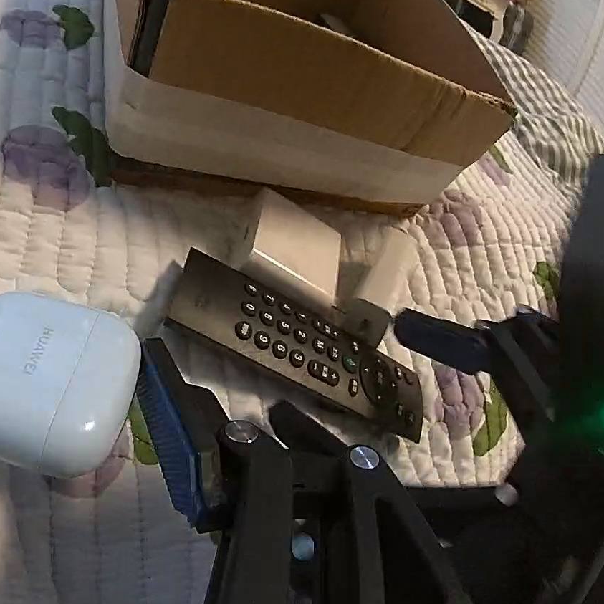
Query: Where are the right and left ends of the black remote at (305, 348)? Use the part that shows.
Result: (428, 422) and (177, 274)
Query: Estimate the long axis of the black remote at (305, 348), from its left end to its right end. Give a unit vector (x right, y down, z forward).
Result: [0.79, 0.46, 0.39]
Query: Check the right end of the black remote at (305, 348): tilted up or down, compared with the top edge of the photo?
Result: down
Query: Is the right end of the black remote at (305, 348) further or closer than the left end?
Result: further
